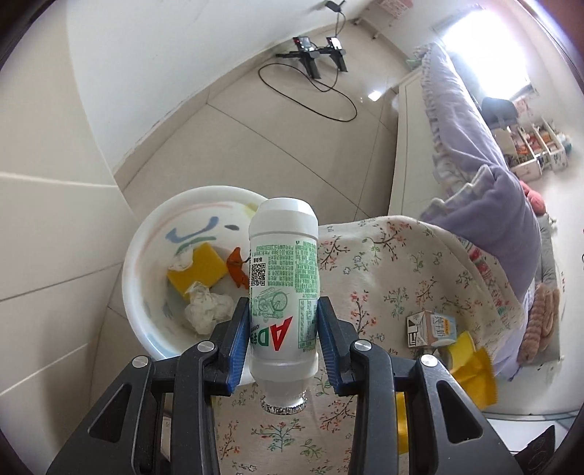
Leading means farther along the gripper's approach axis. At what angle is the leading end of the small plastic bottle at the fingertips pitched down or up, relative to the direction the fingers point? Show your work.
Ends: upper <285, 197>; lower <284, 414>
Axis, lower to upper (right, down, forward): [0.00, -0.97, 0.25]
Fingers: [-0.04, -0.23, 0.97]
Result: up by 62 deg
